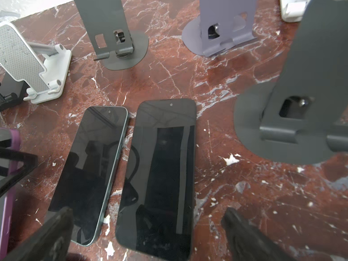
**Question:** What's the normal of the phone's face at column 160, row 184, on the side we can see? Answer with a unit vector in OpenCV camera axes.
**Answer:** x=-0.15, y=-0.39, z=-0.91

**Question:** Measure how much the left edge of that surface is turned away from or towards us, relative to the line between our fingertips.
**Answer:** 19 degrees away from us.

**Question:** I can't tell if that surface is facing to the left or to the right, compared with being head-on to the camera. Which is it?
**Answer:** To the left.

